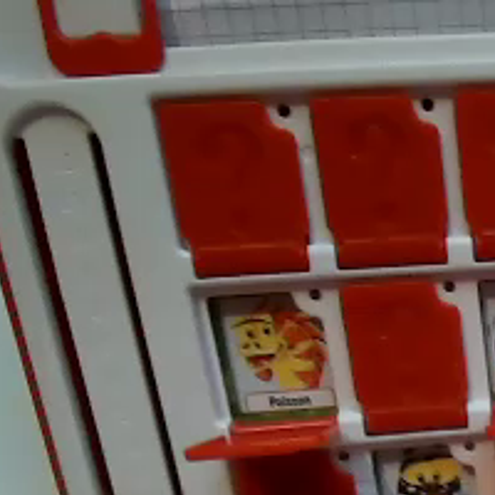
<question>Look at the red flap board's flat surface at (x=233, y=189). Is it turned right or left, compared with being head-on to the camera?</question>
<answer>left</answer>
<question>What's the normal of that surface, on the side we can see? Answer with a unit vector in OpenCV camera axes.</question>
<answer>x=-0.26, y=0.01, z=-0.97</answer>
